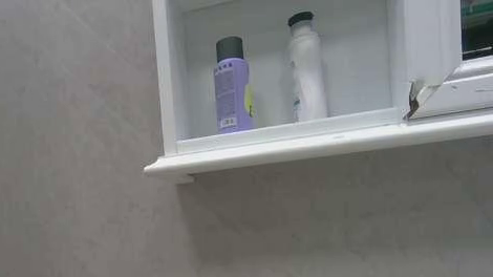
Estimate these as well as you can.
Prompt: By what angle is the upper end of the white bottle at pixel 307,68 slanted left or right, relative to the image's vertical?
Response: 8° left.

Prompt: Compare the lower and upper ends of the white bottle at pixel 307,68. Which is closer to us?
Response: Lower.

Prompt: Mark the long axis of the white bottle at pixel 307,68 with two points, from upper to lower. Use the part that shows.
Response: 300,12 and 314,120

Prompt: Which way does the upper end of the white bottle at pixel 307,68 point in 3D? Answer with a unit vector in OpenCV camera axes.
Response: [-0.15, -0.96, 0.24]

